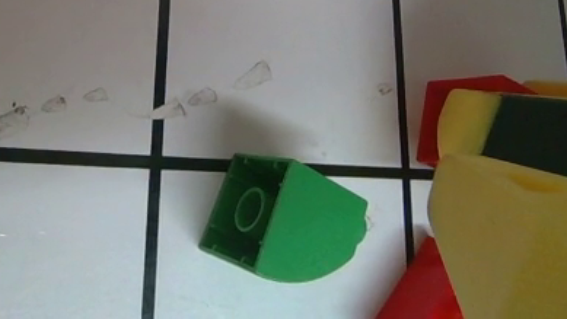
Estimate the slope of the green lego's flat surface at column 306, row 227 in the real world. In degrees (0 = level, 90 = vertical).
1 degree

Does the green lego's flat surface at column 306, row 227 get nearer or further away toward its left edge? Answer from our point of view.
nearer

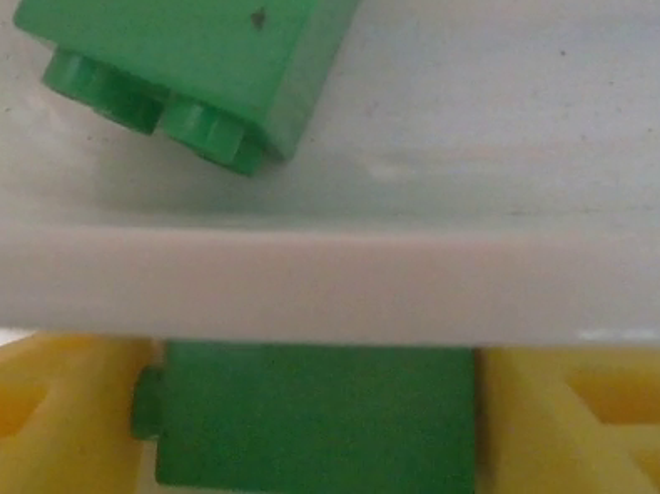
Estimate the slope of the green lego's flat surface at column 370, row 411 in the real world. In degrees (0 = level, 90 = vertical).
4 degrees

